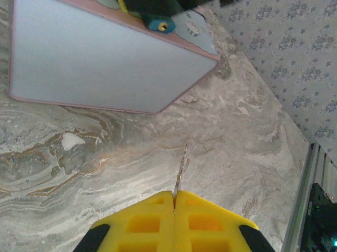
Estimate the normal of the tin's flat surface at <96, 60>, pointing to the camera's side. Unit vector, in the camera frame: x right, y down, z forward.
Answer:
(0.18, 0.91, -0.36)
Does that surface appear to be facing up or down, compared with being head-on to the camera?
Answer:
down
